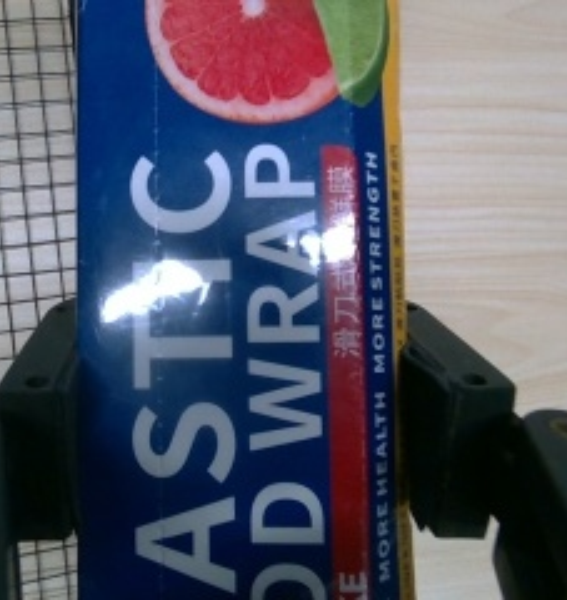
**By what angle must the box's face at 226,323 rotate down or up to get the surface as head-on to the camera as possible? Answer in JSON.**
{"turn": "down", "degrees": 1}

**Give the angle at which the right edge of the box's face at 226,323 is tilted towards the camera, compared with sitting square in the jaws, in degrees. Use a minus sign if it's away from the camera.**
2

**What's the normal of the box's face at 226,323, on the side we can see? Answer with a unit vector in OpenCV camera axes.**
[0.16, -0.06, -0.99]

